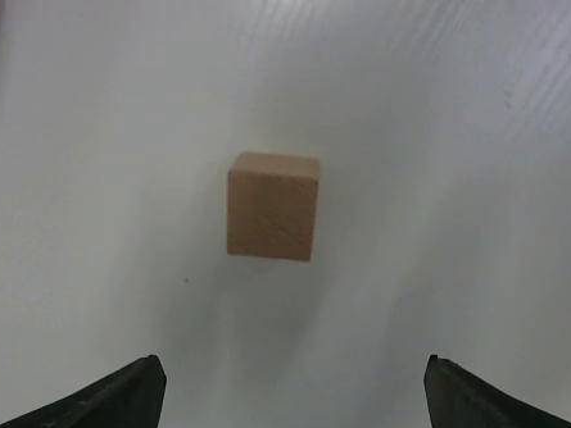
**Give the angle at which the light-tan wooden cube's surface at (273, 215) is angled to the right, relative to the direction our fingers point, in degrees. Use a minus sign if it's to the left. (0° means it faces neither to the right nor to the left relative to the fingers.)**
-4

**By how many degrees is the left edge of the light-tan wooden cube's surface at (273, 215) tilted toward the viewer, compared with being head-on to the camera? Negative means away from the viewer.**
-8

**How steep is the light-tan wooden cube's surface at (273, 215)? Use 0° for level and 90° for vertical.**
2°

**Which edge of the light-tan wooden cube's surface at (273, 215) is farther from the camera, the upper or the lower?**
lower

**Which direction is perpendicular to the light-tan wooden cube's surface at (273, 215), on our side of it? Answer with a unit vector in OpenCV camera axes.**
[-0.11, 0.31, -0.95]

